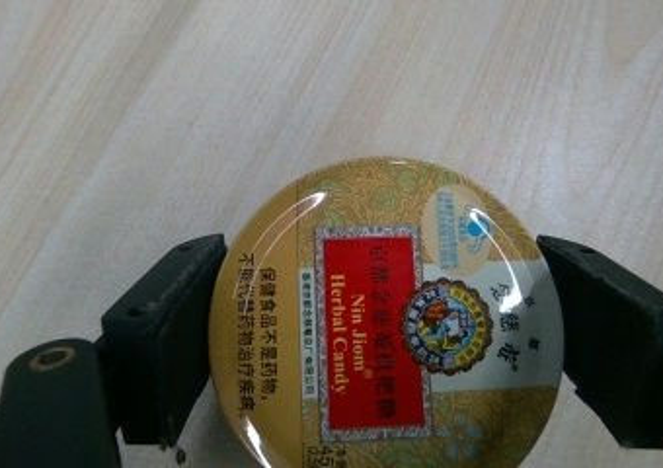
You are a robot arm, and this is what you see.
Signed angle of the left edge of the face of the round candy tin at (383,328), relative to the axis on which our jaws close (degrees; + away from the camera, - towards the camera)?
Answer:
-2
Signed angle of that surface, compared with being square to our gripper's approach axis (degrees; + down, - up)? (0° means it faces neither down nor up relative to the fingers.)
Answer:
-28
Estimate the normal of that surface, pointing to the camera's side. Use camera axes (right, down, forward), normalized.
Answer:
(0.00, -0.18, -0.98)
